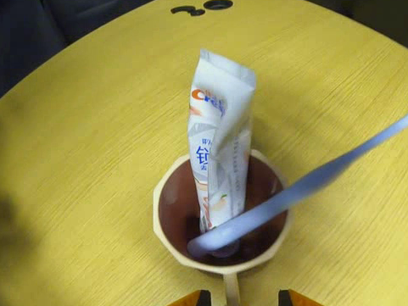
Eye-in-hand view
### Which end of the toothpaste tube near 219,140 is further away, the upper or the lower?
lower

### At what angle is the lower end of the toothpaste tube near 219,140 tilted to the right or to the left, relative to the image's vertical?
2° right

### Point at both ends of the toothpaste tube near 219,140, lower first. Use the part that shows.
222,231 and 217,49

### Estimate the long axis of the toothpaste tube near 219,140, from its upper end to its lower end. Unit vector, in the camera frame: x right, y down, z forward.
(0.06, 0.85, 0.52)

